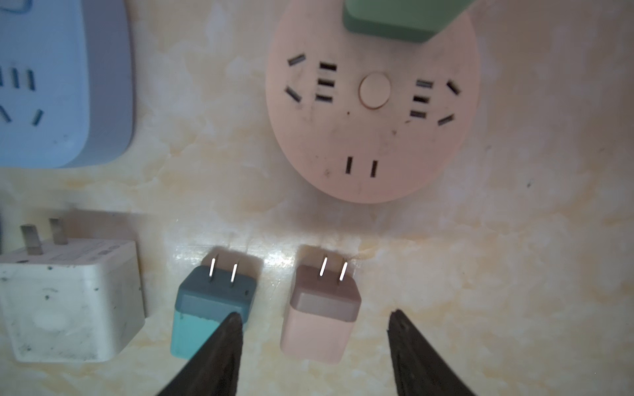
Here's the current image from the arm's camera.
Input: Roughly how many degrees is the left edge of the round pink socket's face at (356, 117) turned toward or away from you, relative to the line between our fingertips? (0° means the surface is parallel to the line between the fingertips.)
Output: toward me by 2°
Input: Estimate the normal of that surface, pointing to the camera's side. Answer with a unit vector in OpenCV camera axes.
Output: [0.06, 0.22, -0.97]
